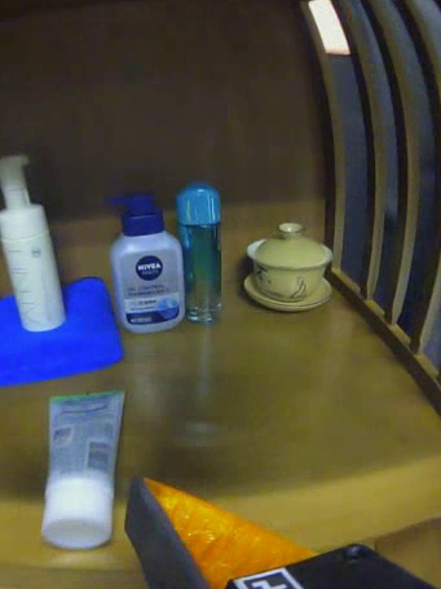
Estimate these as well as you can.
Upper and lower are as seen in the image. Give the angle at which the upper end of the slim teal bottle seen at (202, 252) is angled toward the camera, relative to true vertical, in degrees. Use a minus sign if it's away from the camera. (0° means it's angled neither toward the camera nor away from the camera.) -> -2
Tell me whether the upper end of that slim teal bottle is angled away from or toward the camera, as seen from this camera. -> Toward
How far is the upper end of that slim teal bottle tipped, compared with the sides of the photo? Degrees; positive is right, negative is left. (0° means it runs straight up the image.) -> -3
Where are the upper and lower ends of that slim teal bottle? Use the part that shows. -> (196, 181) and (203, 322)
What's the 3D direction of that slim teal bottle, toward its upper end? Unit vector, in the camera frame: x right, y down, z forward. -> x=0.01, y=-0.89, z=-0.45
